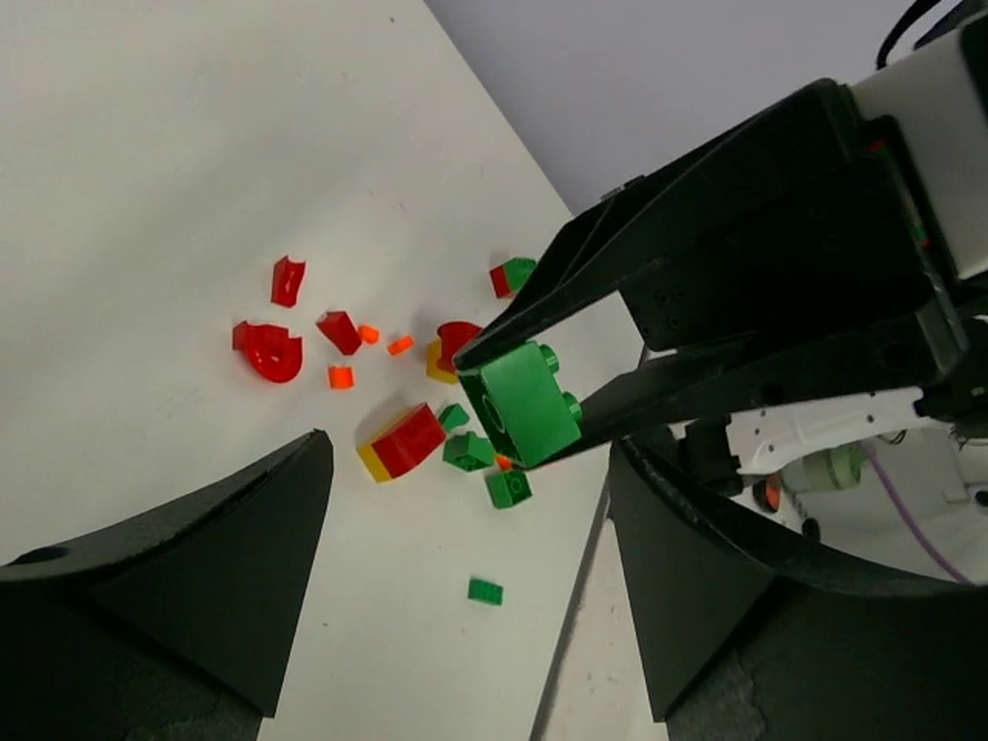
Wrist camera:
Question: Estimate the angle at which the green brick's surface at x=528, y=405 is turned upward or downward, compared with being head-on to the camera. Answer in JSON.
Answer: {"direction": "down", "degrees": 3}

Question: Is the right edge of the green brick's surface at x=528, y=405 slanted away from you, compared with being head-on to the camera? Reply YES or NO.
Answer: YES

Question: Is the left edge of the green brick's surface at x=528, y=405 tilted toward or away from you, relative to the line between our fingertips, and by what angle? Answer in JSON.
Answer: {"direction": "toward", "degrees": 15}

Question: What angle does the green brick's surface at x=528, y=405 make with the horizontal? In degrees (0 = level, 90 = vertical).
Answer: 37°

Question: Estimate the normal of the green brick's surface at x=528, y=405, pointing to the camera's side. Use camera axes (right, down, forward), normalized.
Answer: (0.25, 0.00, -0.97)

